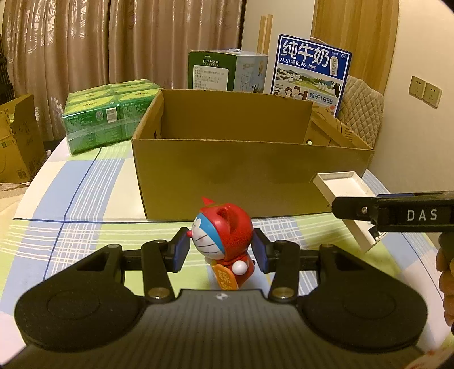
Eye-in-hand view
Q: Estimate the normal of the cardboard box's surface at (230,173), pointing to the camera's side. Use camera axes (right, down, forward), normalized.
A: x=0.13, y=0.65, z=-0.75
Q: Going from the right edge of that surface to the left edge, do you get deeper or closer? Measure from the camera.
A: Closer.
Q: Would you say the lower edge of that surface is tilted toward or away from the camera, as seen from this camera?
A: Away.
